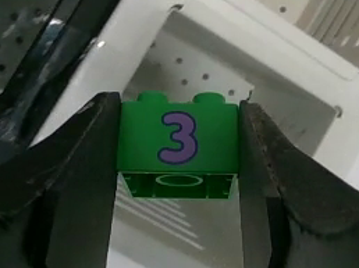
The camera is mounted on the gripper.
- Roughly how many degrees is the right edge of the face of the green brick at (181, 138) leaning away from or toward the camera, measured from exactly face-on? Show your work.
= Normal (right, down, forward): [-0.01, -0.20, -0.98]
Result: Toward the camera by 1°.
